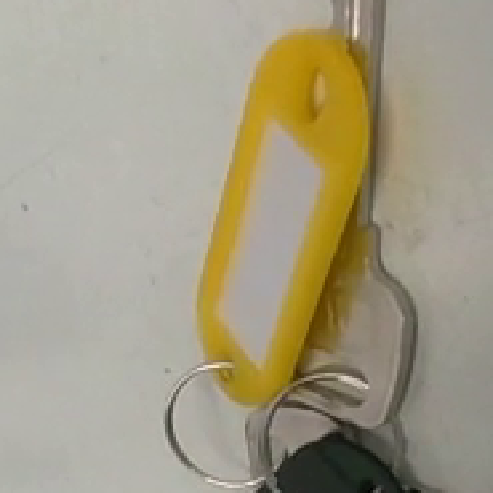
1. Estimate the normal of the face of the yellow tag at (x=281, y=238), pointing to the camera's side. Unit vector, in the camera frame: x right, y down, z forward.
(-0.79, 0.08, -0.61)
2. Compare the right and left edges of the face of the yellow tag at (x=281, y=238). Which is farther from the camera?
The left edge
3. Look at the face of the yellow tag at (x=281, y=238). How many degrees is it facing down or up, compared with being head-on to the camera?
7° down
